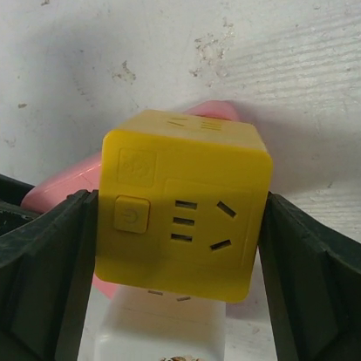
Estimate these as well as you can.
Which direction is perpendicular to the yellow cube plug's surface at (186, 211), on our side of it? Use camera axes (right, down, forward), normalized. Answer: [-0.13, 0.26, -0.96]
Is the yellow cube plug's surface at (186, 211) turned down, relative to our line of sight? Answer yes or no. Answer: Yes
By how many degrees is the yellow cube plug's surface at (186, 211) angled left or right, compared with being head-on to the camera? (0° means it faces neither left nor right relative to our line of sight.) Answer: Left by 7°
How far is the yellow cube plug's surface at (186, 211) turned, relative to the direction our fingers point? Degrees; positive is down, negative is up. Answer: -39
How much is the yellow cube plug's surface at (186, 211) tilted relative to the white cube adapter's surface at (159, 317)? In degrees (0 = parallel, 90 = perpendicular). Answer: 83°
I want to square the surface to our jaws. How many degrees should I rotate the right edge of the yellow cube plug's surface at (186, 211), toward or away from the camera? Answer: Turn it away from the camera by 7°
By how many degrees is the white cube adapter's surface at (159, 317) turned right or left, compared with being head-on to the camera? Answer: Right by 8°
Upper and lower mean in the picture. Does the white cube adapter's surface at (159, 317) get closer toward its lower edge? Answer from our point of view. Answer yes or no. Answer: Yes
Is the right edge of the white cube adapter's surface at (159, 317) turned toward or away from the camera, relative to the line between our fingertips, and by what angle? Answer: Away by 7°
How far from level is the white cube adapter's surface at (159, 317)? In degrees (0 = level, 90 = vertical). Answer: 88°
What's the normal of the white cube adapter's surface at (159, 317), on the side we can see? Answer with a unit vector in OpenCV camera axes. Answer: [0.12, -0.91, -0.39]
